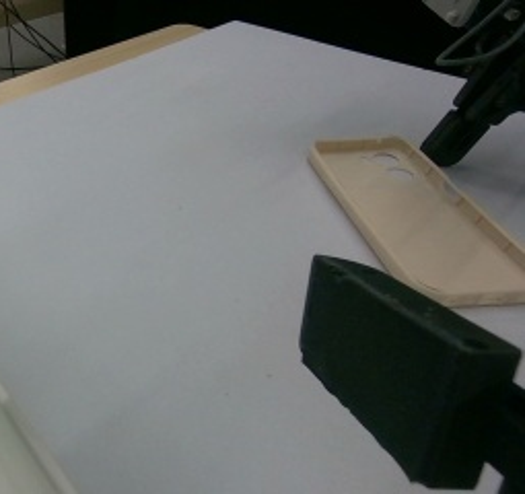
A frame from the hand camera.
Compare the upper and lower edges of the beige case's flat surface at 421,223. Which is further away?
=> the upper edge
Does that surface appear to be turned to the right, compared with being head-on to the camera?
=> yes
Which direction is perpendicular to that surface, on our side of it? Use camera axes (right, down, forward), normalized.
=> x=0.20, y=-0.72, z=-0.67
